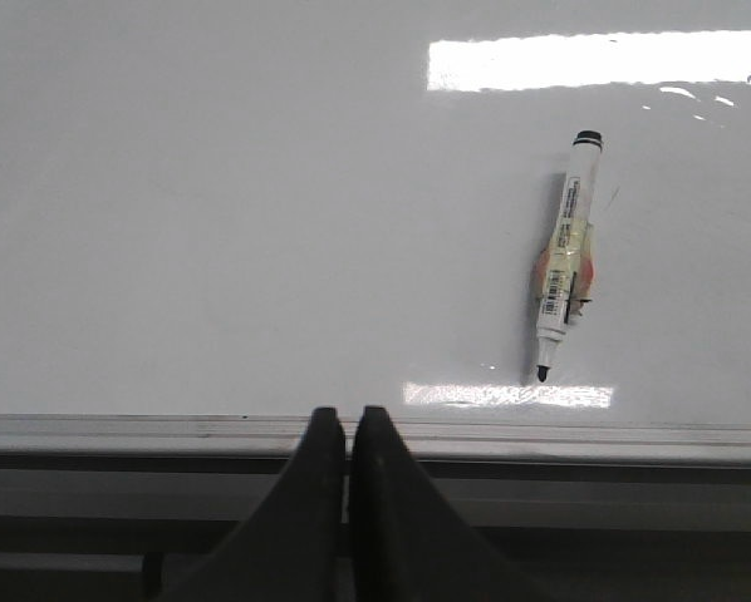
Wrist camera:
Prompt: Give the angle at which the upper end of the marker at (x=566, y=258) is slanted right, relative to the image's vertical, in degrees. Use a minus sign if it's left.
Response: 11

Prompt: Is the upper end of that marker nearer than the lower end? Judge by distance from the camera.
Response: No.

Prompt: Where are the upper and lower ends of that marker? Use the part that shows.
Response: (x=590, y=131) and (x=543, y=381)

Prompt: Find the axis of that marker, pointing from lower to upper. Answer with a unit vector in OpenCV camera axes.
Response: x=0.23, y=-0.96, z=0.16

